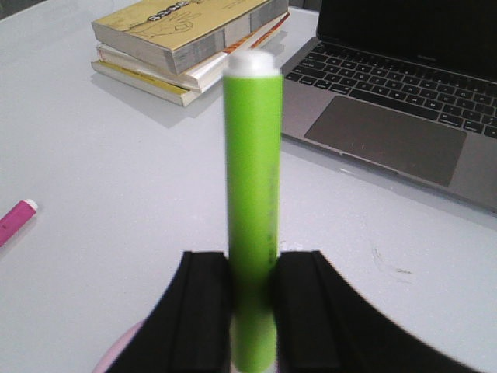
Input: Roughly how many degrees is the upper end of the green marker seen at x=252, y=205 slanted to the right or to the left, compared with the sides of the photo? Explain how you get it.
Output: Ends: upper x=253, y=50; lower x=252, y=372
Result: 0°
